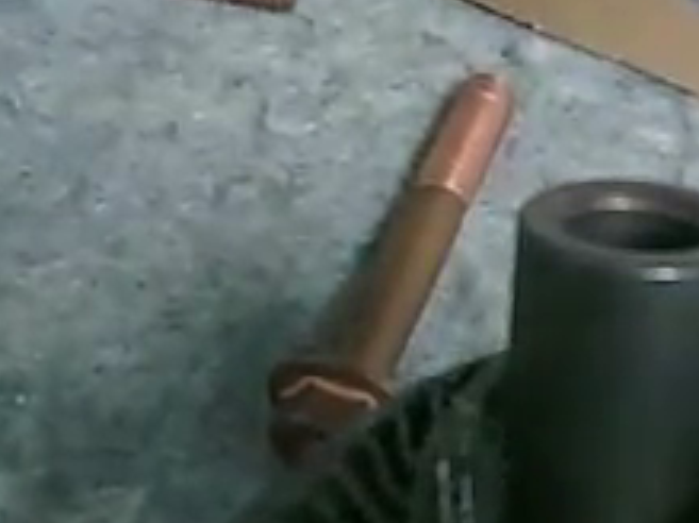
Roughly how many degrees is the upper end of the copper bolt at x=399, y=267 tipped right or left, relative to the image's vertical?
right by 28 degrees
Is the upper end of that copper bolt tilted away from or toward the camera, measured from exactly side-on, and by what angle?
away from the camera by 39 degrees
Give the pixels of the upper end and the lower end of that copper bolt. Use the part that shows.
x=499, y=79 and x=294, y=466
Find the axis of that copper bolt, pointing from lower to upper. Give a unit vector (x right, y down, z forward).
[0.38, -0.70, 0.61]
